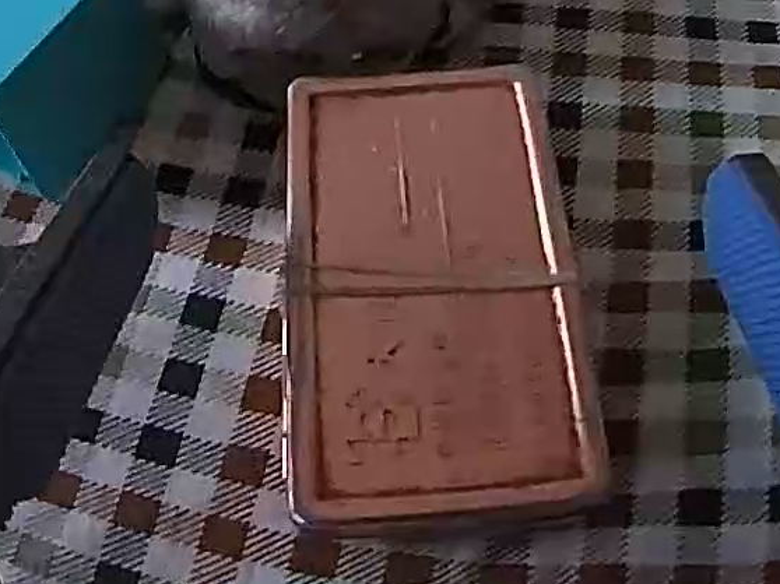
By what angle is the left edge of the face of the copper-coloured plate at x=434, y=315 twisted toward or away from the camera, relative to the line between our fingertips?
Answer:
0 degrees.
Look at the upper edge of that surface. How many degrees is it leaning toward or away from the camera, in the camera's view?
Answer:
21 degrees away.
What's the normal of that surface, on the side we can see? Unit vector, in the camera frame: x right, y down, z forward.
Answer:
[-0.03, -0.38, -0.92]
